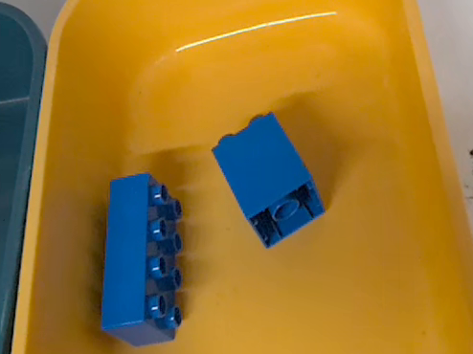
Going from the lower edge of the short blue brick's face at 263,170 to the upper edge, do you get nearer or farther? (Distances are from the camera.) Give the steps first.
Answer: Normal (right, down, forward): (-0.33, -0.45, -0.83)
Result: farther
